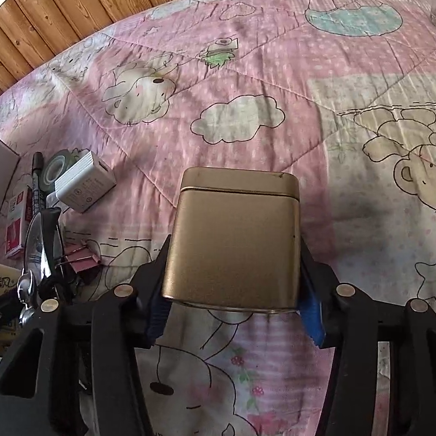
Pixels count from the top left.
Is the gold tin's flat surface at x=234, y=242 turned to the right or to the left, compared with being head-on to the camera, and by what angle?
3° left
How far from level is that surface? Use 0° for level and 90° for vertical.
13°
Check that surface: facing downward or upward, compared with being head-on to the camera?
up
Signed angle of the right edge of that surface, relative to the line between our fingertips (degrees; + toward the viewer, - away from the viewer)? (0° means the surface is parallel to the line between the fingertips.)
3
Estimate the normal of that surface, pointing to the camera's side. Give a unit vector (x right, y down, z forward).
x=-0.11, y=-0.31, z=-0.94
